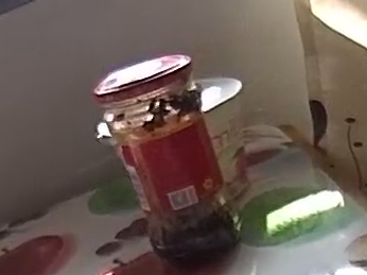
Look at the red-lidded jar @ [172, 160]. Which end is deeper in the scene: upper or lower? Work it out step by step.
Ends: lower [211, 259]; upper [134, 63]
Axis, upper to lower (right, down, forward): x=0.34, y=0.90, z=0.27
Result: Lower
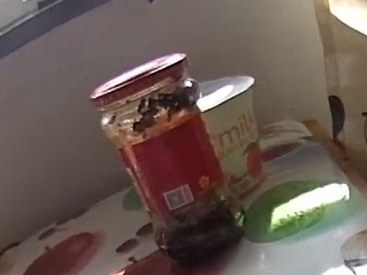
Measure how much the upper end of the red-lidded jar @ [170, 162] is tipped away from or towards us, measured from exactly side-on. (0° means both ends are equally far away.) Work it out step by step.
Ends: upper [132, 69]; lower [212, 255]
Axis, lower to upper (right, down, forward): x=-0.38, y=-0.90, z=-0.22
Result: 15 deg towards
